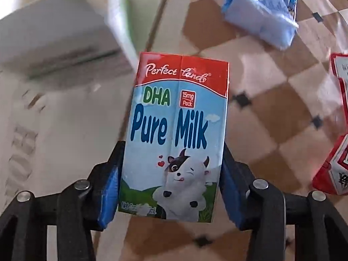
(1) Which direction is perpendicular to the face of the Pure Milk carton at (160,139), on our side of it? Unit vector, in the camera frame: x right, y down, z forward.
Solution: x=0.00, y=-0.05, z=-1.00
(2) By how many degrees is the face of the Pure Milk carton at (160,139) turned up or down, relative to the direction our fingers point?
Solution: Up by 30°
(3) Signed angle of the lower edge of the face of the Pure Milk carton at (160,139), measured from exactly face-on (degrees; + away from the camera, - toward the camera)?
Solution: -1
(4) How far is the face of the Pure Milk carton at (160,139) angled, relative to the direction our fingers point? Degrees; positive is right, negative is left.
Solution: -2
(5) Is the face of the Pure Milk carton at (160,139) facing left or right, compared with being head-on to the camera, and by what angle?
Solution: Left by 4°
